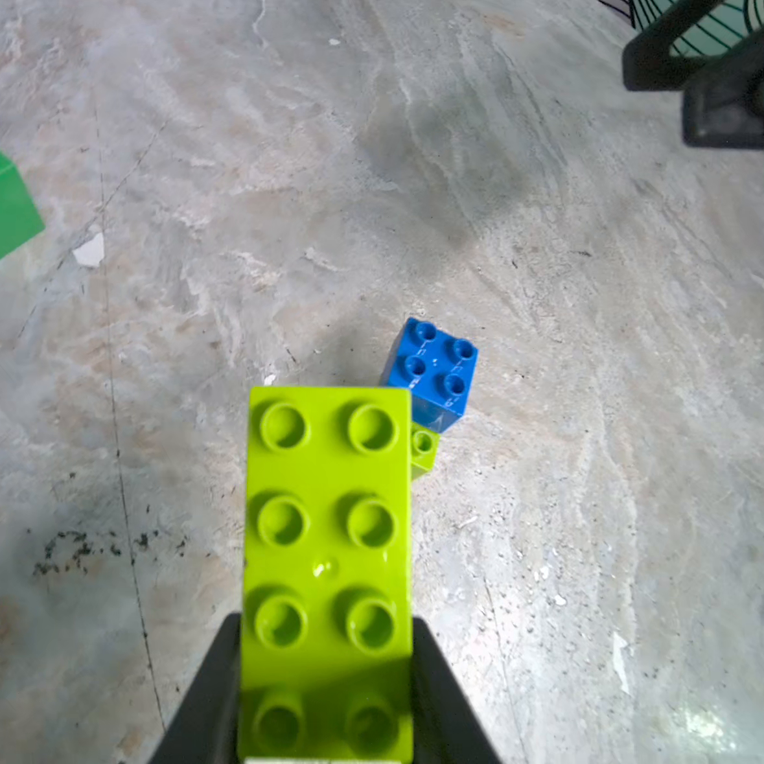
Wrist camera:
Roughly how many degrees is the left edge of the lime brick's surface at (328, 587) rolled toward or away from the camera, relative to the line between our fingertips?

0 degrees

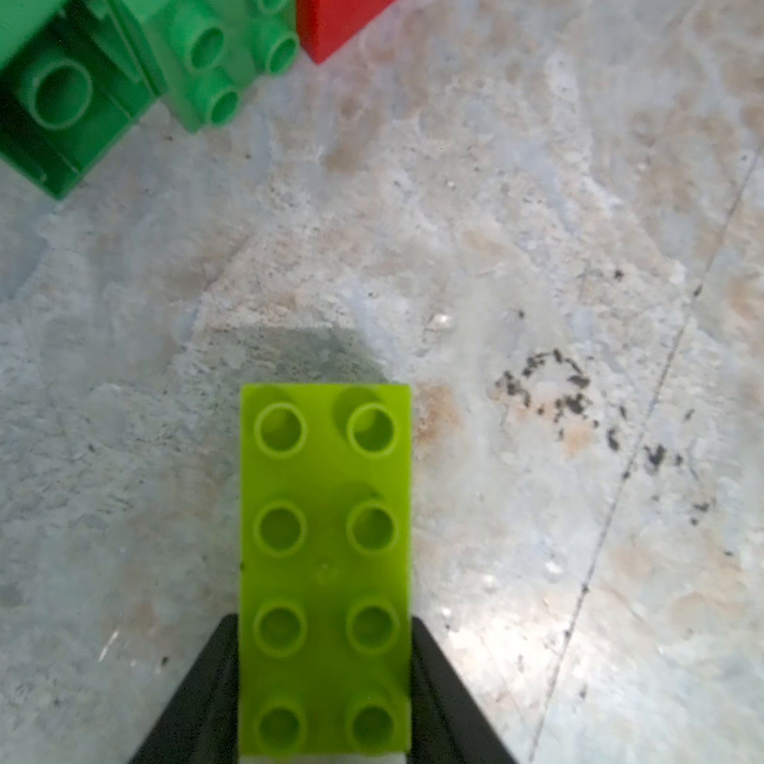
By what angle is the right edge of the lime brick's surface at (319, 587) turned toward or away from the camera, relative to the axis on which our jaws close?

1 degree away from the camera

